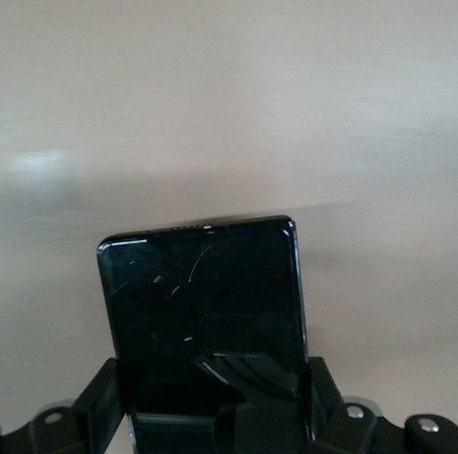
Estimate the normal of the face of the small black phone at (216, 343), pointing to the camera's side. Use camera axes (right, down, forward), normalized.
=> [-0.12, 0.08, -0.99]
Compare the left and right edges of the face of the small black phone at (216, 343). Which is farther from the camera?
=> the left edge
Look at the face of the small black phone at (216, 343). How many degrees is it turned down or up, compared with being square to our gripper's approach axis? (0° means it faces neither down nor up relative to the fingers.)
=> 0°
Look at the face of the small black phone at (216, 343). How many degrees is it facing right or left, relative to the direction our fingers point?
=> left by 5°
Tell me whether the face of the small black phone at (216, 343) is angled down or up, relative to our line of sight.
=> down
